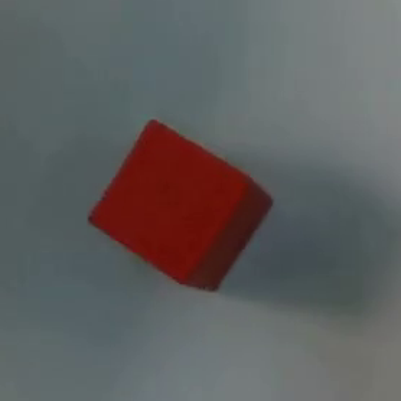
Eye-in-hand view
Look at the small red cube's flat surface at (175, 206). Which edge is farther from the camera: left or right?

Left

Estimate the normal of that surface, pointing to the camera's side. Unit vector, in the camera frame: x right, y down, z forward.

[-0.26, -0.20, -0.95]

